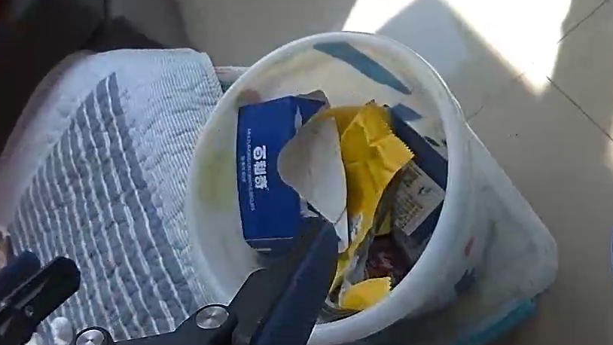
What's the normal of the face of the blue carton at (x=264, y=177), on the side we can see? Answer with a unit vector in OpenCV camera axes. x=-0.46, y=-0.12, z=-0.88
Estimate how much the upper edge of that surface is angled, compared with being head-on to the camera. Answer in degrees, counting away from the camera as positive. 8
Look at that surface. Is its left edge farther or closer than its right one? farther
